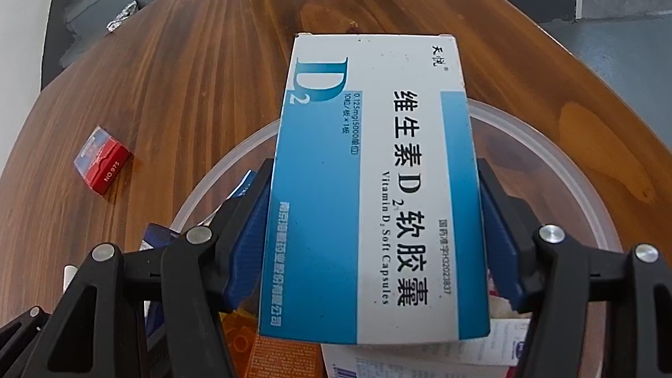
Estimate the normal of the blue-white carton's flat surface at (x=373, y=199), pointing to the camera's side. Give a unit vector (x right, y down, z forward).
(-0.09, -0.32, -0.94)
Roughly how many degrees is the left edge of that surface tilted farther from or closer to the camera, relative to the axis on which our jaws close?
0 deg.
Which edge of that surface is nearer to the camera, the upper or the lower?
Lower.
